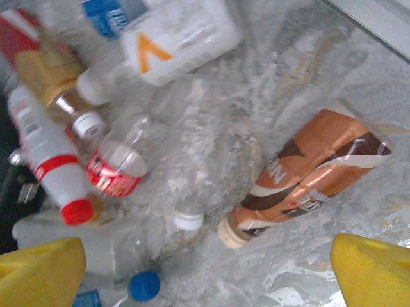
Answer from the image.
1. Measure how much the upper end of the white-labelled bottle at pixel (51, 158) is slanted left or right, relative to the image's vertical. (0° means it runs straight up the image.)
Left by 28°
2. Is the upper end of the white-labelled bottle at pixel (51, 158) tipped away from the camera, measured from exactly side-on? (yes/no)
Yes
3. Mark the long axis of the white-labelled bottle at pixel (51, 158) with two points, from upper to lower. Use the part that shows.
(12, 87) and (85, 221)
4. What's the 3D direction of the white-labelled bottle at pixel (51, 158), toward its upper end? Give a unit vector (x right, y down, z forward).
[-0.59, -0.76, 0.28]
